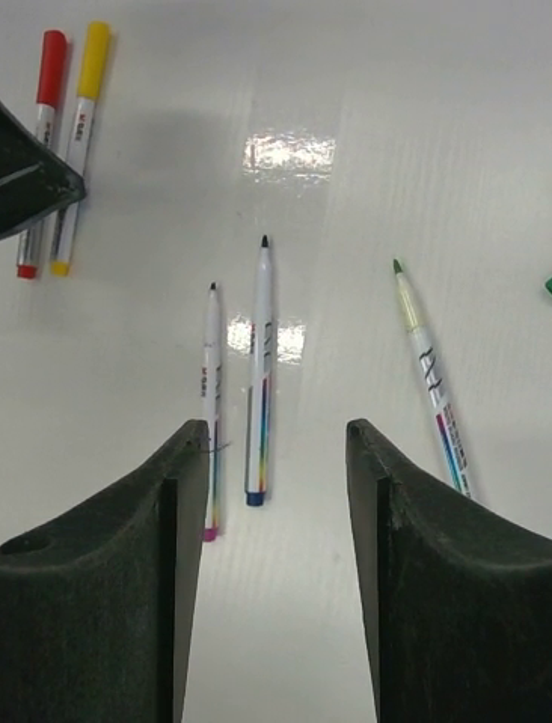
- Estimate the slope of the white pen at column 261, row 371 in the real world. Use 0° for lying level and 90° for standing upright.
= 2°
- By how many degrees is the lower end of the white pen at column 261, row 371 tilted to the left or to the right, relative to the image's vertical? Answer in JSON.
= {"direction": "left", "degrees": 3}
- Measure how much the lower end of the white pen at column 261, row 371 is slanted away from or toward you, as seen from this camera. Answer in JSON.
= {"direction": "toward", "degrees": 1}
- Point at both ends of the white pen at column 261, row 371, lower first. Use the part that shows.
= column 255, row 505 and column 267, row 237
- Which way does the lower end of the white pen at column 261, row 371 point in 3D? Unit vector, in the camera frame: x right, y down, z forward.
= (-0.05, 1.00, -0.04)
